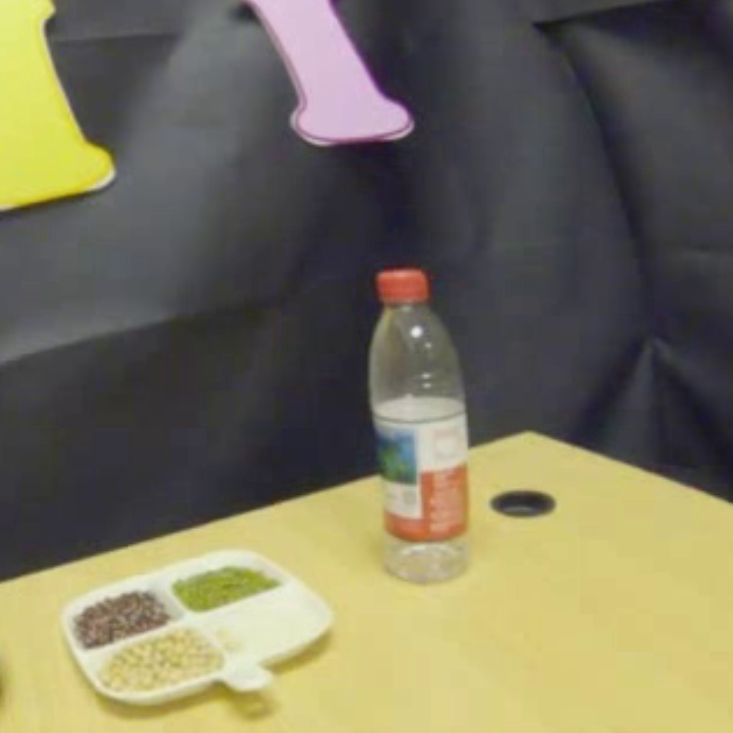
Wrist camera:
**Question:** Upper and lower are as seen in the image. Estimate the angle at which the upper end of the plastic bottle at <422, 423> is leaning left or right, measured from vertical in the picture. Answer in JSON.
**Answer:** {"direction": "left", "degrees": 5}

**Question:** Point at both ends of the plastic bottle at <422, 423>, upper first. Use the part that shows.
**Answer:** <401, 268> and <427, 580>

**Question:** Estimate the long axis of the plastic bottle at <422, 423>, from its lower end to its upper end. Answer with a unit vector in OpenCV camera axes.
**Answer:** [-0.08, -1.00, -0.05]

